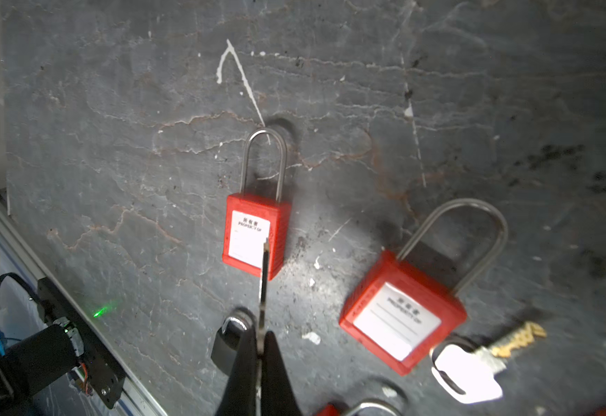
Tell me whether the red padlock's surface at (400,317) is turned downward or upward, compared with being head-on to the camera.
down
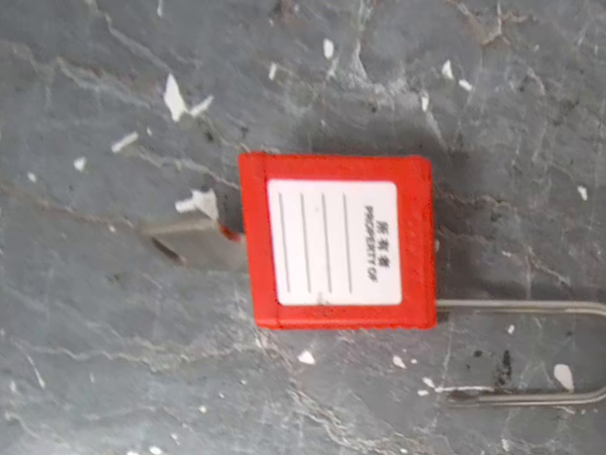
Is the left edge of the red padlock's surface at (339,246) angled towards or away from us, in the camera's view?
away
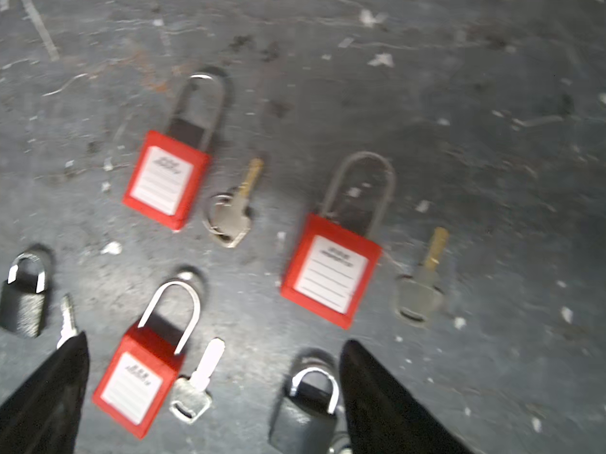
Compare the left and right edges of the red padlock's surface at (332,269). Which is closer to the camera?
left
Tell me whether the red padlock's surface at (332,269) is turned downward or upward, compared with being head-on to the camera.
down
